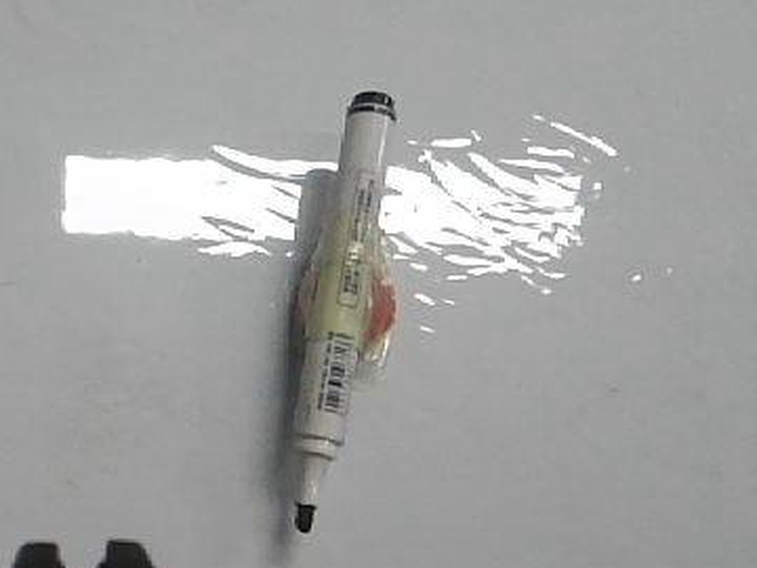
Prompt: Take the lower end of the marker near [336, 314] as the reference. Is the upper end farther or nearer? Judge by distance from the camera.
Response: farther

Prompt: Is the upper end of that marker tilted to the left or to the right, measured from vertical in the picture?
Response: right

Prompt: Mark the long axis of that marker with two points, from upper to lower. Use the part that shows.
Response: [371, 92] and [304, 531]

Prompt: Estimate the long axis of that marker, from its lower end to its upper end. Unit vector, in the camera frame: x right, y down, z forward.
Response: (0.12, -0.93, 0.33)

